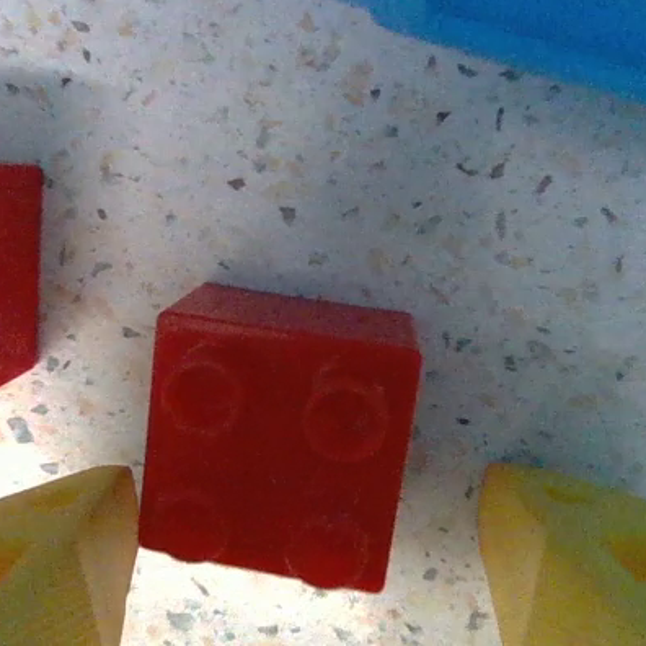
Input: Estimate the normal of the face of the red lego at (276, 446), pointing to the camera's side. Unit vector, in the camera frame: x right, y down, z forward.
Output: x=-0.04, y=0.24, z=-0.97
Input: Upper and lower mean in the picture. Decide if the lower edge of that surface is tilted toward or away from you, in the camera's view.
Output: away
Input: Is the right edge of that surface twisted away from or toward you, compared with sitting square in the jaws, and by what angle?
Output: toward by 4°
